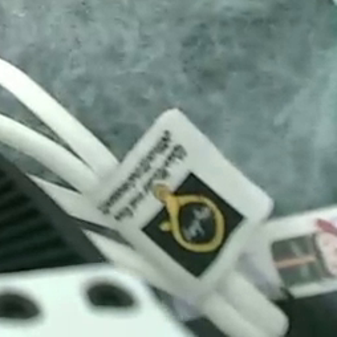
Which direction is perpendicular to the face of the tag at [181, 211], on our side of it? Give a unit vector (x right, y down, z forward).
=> (0.16, 0.07, -0.98)
